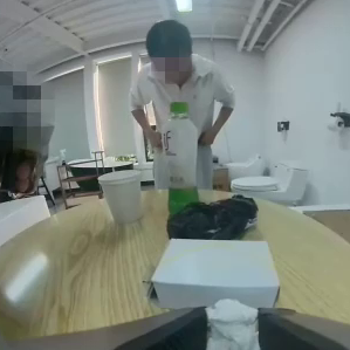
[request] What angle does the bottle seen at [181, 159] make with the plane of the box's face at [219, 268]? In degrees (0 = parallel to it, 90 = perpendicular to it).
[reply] 87 degrees.
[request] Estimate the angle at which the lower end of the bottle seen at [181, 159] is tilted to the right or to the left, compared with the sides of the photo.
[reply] 2 degrees right.
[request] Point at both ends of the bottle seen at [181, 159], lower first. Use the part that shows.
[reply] [184, 212] and [181, 102]
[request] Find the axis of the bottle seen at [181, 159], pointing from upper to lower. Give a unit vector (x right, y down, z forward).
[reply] x=0.06, y=0.98, z=0.19
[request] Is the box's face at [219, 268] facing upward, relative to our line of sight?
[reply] Yes.
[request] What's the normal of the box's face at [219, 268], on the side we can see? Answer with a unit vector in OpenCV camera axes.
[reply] x=-0.09, y=-0.97, z=-0.23
